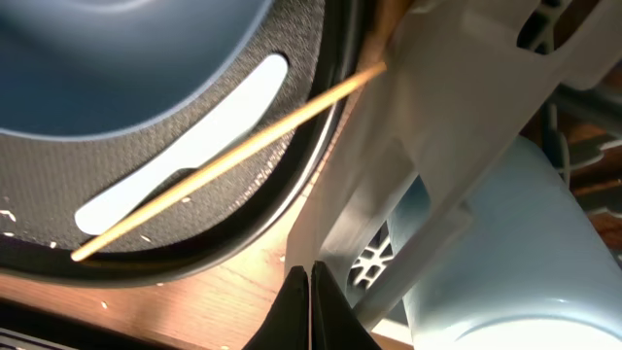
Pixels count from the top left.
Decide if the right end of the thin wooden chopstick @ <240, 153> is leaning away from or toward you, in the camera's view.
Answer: toward
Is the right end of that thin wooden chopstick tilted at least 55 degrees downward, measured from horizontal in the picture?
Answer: no
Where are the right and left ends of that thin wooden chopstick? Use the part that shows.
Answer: <384, 63> and <72, 258>
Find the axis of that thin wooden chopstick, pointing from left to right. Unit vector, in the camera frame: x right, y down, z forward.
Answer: x=0.81, y=-0.41, z=-0.42
